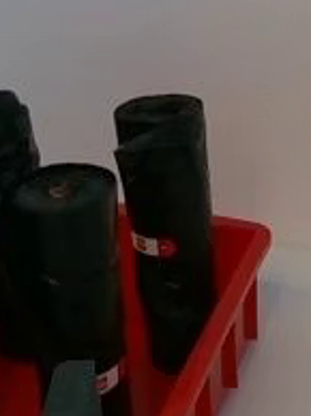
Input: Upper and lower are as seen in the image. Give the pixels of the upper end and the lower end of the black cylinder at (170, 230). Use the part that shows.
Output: (155, 95) and (186, 370)
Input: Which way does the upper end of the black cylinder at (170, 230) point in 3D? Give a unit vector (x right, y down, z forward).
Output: (-0.11, -0.88, -0.47)
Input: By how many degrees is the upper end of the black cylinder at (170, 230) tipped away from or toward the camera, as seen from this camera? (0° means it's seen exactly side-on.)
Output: toward the camera by 30°
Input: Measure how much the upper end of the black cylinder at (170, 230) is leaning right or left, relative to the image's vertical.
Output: left by 6°
